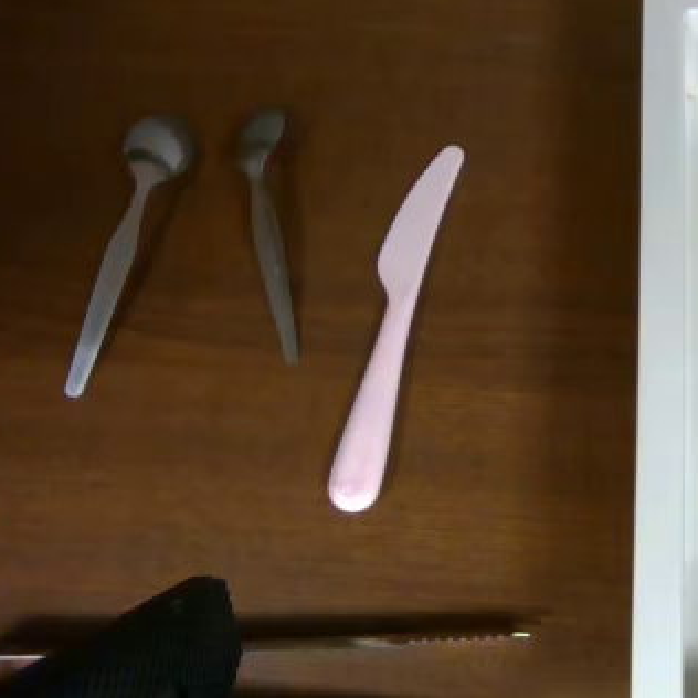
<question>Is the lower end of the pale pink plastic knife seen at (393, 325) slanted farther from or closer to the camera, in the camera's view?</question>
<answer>Closer</answer>
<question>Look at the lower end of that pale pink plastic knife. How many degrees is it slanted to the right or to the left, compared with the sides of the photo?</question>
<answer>13 degrees left</answer>
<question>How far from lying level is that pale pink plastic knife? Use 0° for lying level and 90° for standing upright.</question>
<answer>2 degrees</answer>
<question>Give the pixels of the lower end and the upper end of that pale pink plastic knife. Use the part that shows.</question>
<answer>(349, 512) and (437, 140)</answer>
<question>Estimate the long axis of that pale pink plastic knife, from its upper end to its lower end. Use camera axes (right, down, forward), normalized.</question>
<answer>x=-0.23, y=0.95, z=-0.22</answer>
